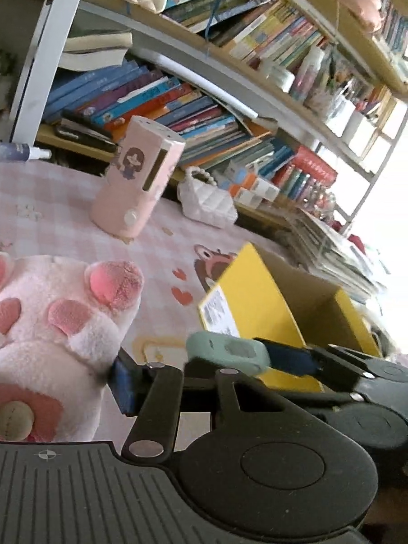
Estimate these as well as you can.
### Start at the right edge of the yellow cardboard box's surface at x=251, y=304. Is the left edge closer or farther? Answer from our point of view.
farther

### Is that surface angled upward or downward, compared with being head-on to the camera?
upward

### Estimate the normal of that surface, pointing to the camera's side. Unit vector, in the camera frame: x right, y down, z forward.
x=-0.78, y=-0.27, z=-0.57

